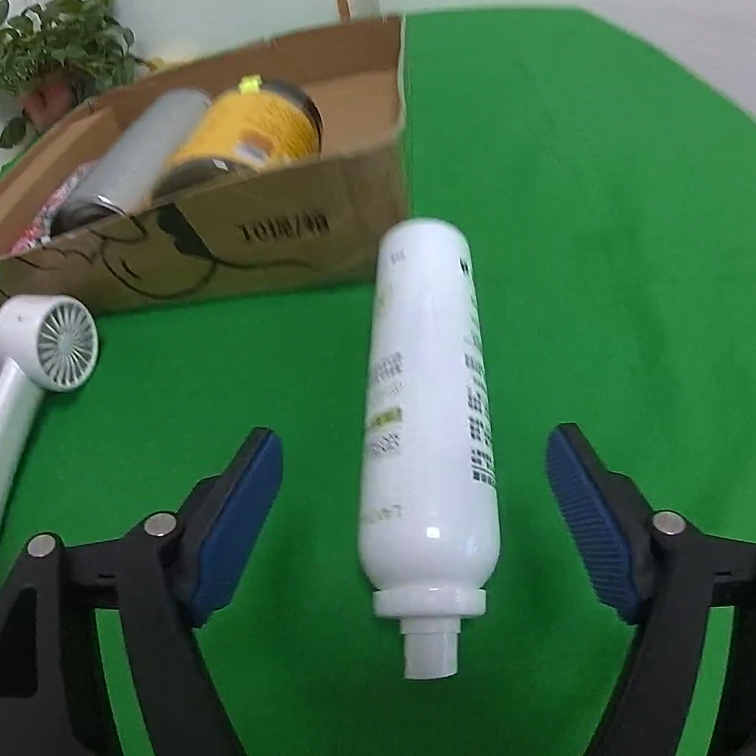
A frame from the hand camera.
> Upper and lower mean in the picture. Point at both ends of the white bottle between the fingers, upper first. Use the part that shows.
431,219 and 424,679
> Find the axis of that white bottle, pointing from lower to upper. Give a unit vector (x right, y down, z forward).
(0.08, -0.86, 0.51)
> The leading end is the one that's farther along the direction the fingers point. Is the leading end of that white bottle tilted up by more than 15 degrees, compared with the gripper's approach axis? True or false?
true
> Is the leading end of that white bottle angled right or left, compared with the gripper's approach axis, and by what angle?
right by 2 degrees
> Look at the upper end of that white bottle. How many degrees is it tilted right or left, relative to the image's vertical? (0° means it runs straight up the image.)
right by 1 degree
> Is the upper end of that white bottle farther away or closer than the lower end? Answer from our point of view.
farther away
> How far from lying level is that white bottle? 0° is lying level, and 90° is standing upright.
2 degrees
